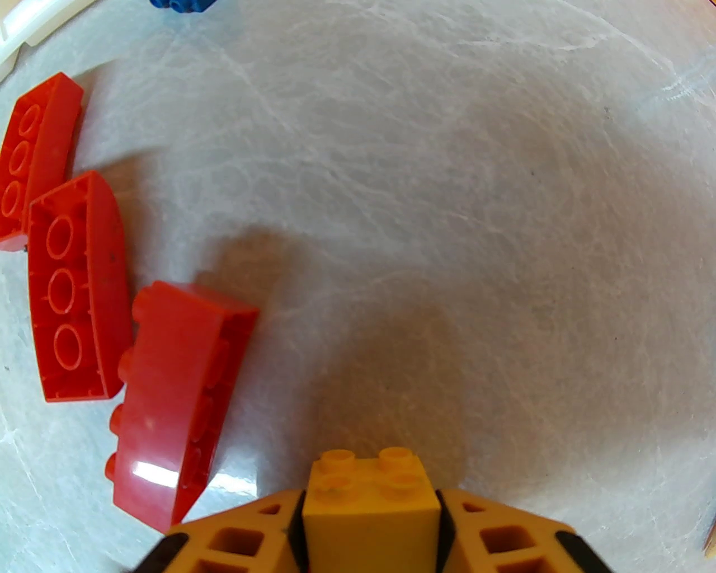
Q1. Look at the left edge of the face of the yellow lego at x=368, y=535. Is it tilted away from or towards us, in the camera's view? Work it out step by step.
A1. Normal (right, down, forward): x=0.09, y=-0.08, z=-0.99
Result: Towards

